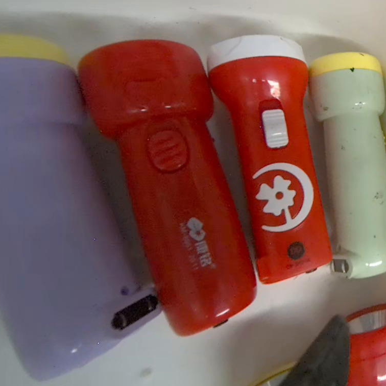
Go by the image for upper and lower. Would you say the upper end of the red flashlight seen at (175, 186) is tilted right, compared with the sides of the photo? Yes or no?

no

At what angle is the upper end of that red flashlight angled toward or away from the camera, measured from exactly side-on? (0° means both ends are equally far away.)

away by 8 deg

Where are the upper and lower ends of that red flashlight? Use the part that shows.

(133, 41) and (216, 325)

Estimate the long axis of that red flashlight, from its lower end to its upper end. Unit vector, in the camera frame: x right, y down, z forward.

x=-0.28, y=-0.95, z=0.10

